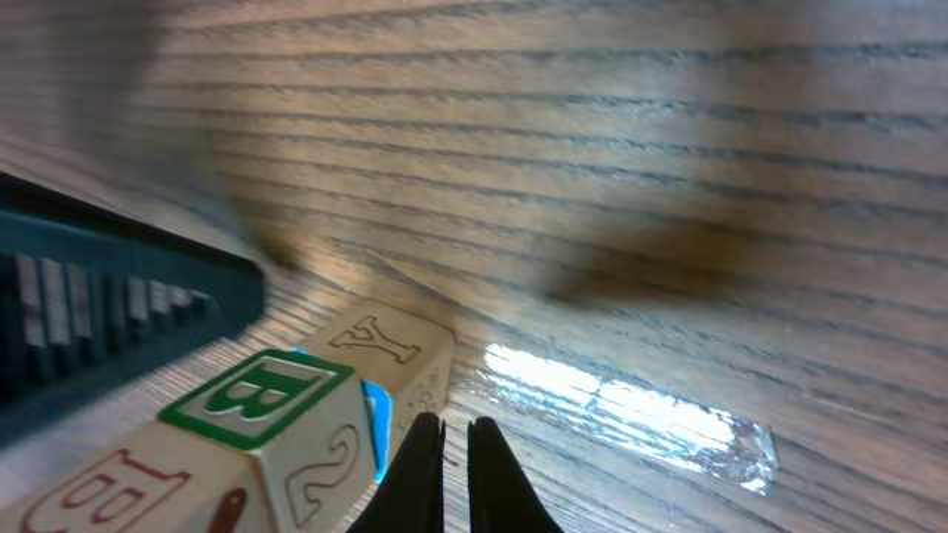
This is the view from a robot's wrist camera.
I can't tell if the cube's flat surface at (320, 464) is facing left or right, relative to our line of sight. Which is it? Right
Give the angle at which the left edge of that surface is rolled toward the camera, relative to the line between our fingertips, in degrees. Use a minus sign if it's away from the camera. 61
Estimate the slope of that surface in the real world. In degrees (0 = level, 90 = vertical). 89 degrees
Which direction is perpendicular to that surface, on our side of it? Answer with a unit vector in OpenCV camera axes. (0.88, -0.02, -0.48)
